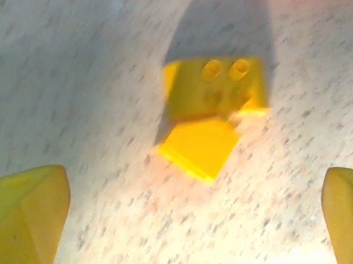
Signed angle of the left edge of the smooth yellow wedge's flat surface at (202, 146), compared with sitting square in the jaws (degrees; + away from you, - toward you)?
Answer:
-13
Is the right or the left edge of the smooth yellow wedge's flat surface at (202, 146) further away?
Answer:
right
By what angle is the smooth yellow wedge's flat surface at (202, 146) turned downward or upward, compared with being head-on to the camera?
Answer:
1° up
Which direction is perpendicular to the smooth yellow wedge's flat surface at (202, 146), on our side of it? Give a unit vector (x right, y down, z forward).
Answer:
(0.17, -0.06, -0.98)
